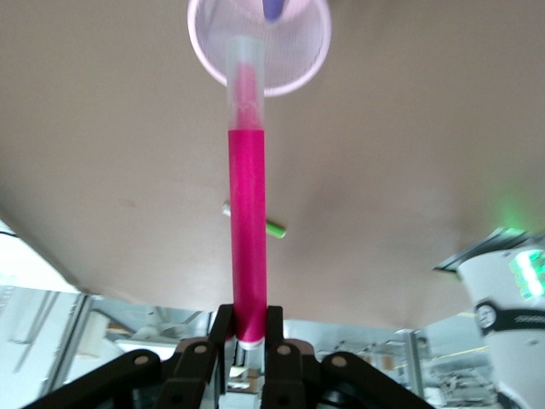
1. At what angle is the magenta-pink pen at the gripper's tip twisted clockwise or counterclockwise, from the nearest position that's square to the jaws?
0 degrees
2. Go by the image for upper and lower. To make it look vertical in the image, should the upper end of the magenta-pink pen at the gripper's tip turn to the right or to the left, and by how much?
Turn it 2 degrees right
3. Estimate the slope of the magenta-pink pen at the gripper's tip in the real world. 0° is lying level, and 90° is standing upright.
47 degrees
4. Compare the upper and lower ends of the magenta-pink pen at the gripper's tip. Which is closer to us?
Upper
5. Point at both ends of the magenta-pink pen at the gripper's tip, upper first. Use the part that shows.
[242, 36] and [251, 348]
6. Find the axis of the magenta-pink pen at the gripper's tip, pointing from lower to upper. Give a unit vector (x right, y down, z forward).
[-0.02, -0.99, -0.16]
